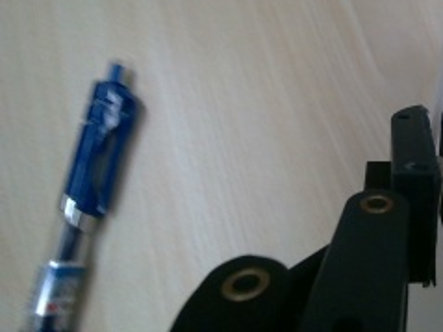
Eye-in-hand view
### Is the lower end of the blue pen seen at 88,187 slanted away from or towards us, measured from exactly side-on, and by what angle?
7° towards us

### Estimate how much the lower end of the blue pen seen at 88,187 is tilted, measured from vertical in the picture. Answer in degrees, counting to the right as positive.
-16

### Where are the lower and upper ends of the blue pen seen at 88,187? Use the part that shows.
44,331 and 122,66

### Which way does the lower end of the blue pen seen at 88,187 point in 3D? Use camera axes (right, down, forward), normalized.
(-0.13, 0.97, -0.20)

